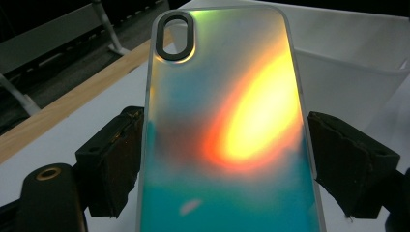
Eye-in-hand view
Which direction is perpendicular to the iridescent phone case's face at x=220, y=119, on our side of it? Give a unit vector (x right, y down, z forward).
[0.02, -0.27, -0.96]
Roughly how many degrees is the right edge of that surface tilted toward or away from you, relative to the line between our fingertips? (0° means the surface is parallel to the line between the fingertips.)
1 degree away.
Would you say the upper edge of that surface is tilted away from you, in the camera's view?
Yes.
